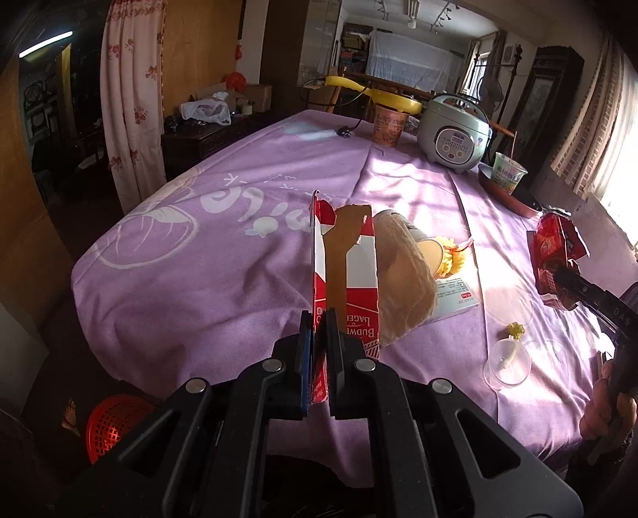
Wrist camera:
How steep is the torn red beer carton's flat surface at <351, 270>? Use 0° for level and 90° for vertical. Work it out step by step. Normal (right, down, forward): (0.04, -0.37, -0.93)
Up: (0.15, -0.68, -0.72)
Result: 23 degrees
